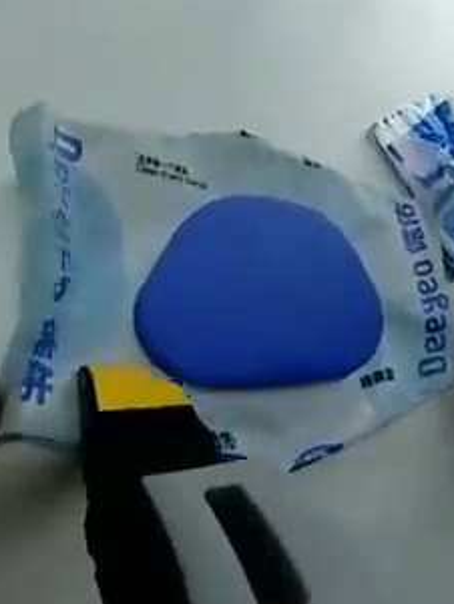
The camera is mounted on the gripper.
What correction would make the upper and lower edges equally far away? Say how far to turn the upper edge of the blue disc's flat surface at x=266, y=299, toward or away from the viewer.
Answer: turn it 15° toward the viewer
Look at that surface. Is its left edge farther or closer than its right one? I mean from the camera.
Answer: closer
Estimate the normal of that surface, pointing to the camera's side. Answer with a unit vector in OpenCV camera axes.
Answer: [0.50, -0.20, -0.84]
